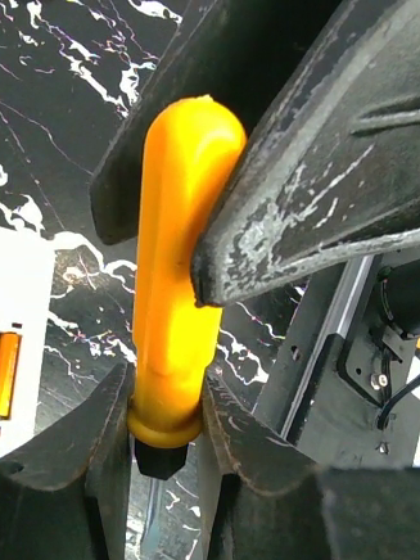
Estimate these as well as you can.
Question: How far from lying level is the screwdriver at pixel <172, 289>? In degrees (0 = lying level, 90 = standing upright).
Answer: 45 degrees.

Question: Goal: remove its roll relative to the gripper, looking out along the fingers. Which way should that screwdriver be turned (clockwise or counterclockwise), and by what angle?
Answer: Turn it counterclockwise by 1 degree.

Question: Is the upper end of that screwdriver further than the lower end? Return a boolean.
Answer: False

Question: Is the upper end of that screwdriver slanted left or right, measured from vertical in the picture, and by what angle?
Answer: Right by 3 degrees.

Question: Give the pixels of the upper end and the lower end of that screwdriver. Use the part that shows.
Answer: <182, 94> and <163, 478>

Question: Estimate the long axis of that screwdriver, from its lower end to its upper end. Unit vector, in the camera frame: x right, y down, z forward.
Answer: (0.08, -0.84, -0.54)

